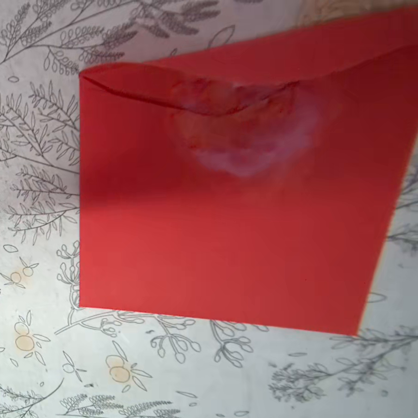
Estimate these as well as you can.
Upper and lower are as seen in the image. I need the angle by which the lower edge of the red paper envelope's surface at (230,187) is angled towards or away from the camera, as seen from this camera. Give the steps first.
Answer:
Normal (right, down, forward): [0.14, 0.18, -0.97]
Result: Away from the camera by 8 degrees
